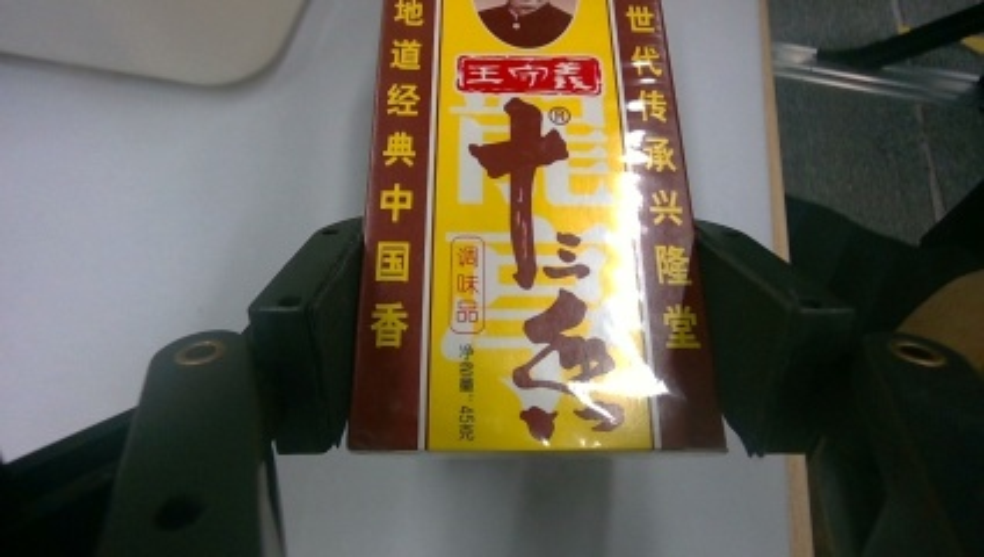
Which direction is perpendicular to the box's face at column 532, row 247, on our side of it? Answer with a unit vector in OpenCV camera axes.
(0.04, -0.33, -0.94)
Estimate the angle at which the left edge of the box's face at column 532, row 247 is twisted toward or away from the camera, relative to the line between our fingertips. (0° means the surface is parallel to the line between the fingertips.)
toward by 2°
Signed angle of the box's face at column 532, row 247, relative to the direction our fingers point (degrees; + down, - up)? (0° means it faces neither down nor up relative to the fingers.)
-36
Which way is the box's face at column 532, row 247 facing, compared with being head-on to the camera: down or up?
up
